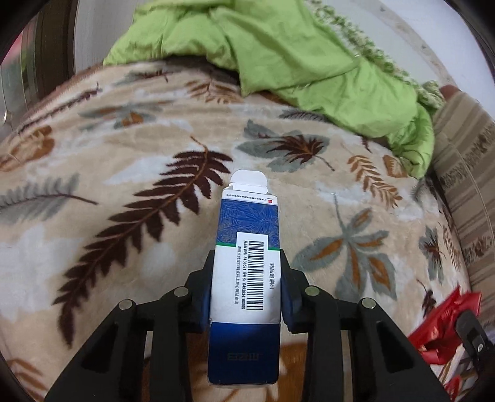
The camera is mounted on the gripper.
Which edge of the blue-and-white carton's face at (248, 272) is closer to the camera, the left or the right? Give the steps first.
Normal (right, down, forward): (0.17, -0.51, -0.84)
Result: left
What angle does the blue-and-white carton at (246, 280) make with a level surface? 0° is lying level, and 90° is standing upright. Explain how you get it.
Ends: upper (251, 170); lower (240, 386)
Axis, lower to upper (right, down, forward): (0.05, -0.85, 0.52)
Up: (0.28, -0.59, -0.76)
Result: 7°
